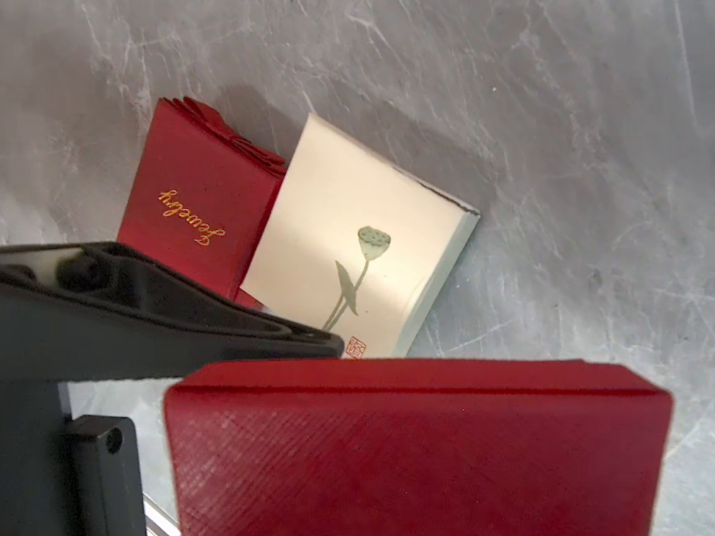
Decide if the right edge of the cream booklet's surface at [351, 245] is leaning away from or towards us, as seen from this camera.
towards us
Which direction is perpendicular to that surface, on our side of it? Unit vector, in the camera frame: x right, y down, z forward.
[-0.41, -0.01, -0.91]
